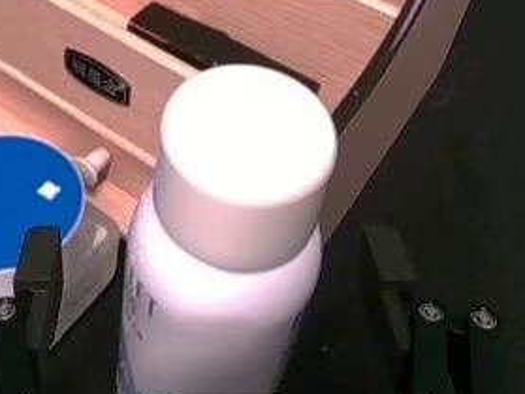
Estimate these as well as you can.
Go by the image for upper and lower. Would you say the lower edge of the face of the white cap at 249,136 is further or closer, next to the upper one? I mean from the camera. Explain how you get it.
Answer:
Normal (right, down, forward): (0.17, -0.53, -0.83)
Result: closer
